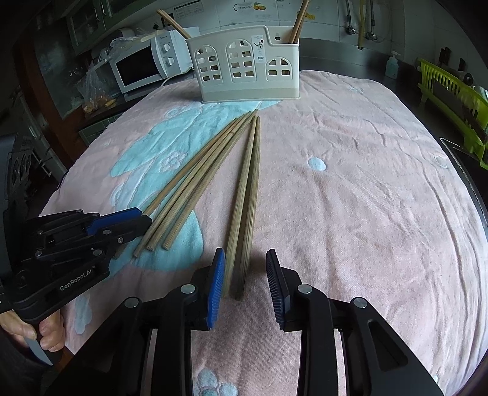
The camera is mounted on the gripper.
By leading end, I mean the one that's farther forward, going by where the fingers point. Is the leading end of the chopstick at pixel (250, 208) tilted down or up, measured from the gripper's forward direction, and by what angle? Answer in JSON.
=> {"direction": "up", "degrees": 41}
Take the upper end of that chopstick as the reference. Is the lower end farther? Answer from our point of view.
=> No
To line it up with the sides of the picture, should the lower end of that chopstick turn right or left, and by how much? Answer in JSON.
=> {"turn": "right", "degrees": 6}
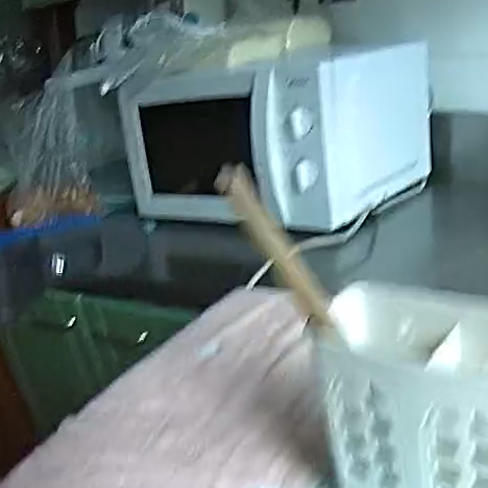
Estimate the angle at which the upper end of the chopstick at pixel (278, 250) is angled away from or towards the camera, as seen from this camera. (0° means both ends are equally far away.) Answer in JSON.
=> {"direction": "towards", "degrees": 4}
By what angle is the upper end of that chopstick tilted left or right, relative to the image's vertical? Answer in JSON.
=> {"direction": "left", "degrees": 35}
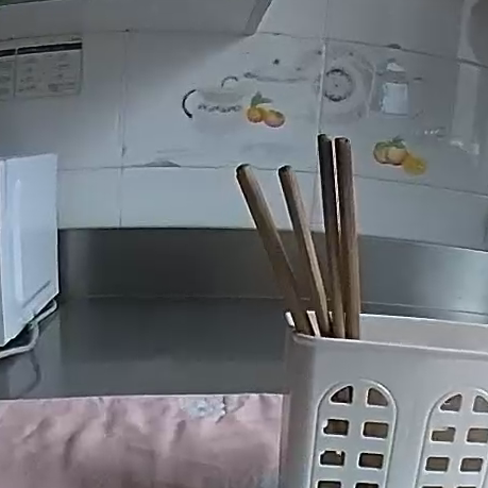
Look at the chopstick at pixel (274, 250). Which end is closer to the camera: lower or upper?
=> The upper end
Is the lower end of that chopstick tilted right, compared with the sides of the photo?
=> Yes
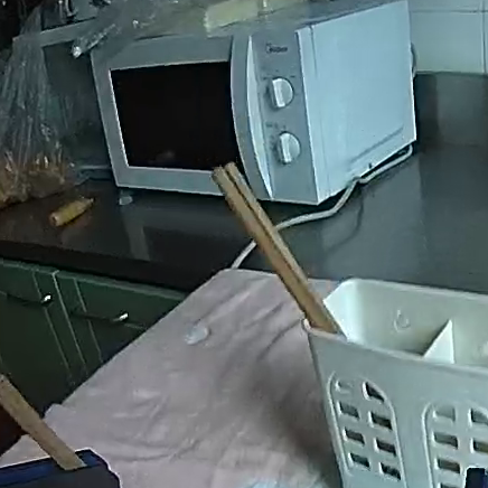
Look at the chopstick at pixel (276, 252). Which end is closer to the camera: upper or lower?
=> The upper end
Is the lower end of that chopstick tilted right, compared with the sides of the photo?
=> Yes
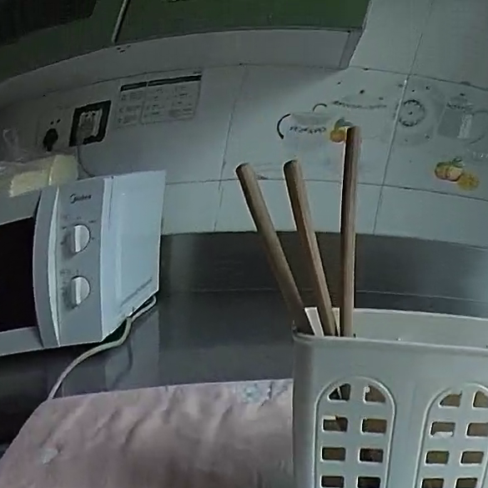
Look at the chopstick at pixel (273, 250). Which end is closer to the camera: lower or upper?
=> The upper end
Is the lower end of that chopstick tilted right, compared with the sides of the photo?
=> Yes
